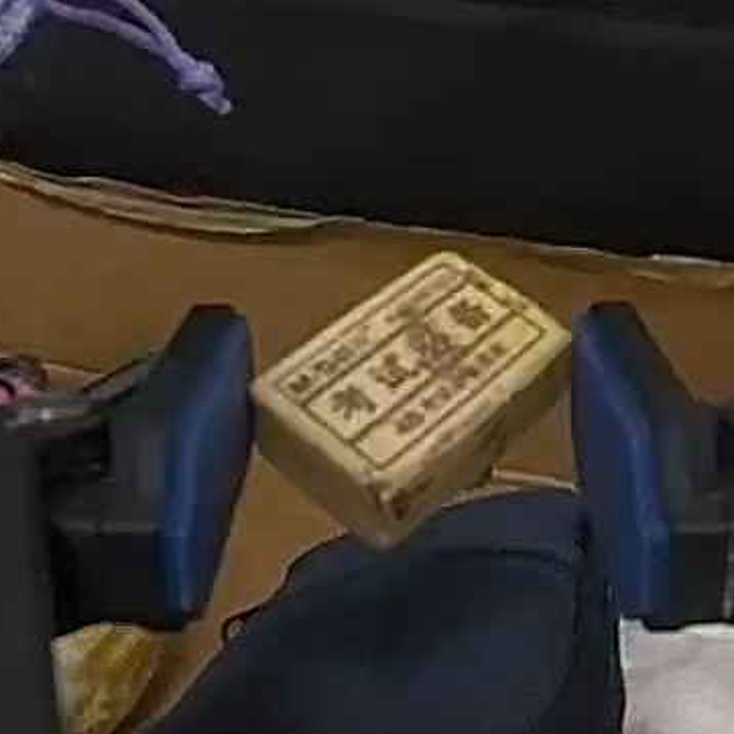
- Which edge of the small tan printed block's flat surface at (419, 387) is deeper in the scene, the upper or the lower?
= The upper edge.
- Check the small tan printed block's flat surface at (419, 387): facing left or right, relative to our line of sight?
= Right.
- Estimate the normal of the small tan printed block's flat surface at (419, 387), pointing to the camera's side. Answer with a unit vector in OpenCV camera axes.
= x=0.09, y=-0.68, z=-0.73
